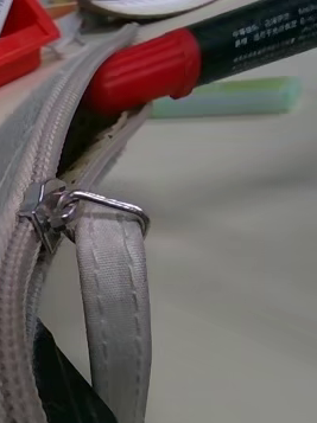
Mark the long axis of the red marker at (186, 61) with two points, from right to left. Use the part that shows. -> (316, 17) and (84, 95)
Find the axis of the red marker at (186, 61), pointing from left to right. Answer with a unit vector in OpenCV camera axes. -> x=0.86, y=-0.28, z=0.42
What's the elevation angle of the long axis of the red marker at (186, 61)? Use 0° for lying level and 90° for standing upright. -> 2 degrees
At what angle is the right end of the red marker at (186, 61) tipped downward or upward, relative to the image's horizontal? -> up by 19 degrees
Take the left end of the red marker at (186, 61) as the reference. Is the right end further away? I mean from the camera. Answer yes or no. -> yes
